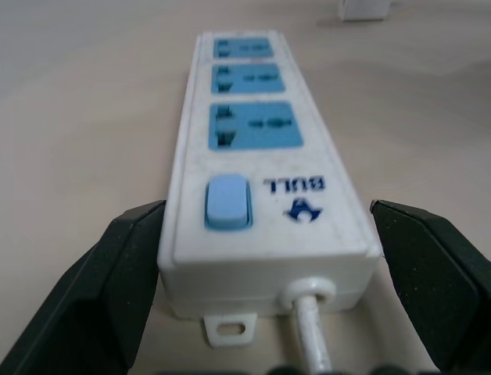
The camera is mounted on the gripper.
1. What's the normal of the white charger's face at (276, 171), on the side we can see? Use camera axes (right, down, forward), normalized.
x=0.00, y=-0.72, z=-0.69
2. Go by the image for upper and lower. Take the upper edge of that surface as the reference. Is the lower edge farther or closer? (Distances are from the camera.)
Closer
